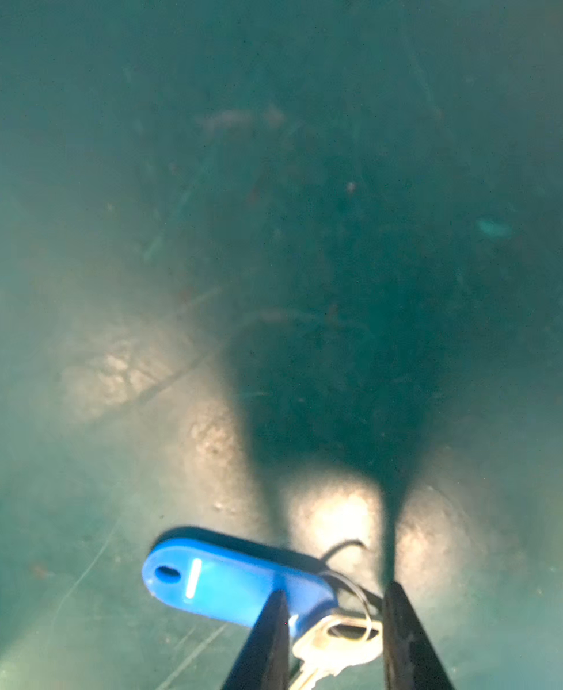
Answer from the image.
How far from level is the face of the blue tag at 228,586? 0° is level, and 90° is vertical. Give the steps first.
Normal (right, down, forward): x=-0.16, y=0.29, z=-0.94
Up: x=-0.14, y=0.32, z=-0.94
Result: 2 degrees.
